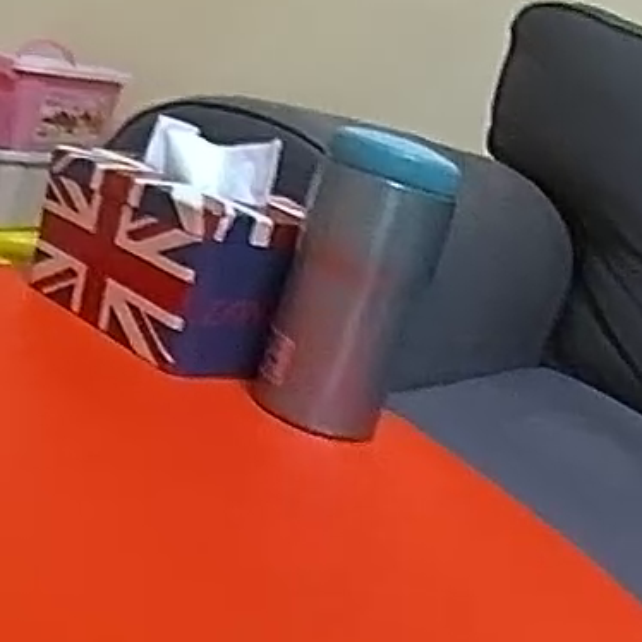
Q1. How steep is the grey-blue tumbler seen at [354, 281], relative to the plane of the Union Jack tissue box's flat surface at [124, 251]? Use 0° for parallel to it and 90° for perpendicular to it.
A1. 0 degrees

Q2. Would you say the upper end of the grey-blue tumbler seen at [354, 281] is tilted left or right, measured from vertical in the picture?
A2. right

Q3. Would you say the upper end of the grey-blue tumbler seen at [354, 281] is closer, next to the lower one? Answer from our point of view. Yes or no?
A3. yes

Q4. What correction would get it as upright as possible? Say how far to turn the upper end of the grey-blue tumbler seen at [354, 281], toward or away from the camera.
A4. 0 degrees

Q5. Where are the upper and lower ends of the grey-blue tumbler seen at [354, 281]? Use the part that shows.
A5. [399, 135] and [307, 429]

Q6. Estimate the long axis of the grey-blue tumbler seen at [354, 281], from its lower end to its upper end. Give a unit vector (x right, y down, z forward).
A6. (0.29, -0.93, -0.23)

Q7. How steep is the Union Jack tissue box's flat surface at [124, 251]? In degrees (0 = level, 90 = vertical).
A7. 89 degrees

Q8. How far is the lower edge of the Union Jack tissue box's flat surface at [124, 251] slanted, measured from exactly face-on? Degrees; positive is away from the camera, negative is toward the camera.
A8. -4

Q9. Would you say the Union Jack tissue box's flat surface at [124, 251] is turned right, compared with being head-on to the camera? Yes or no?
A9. no

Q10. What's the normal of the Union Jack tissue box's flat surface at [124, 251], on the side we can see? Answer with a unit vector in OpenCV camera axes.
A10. (-0.72, -0.05, -0.69)

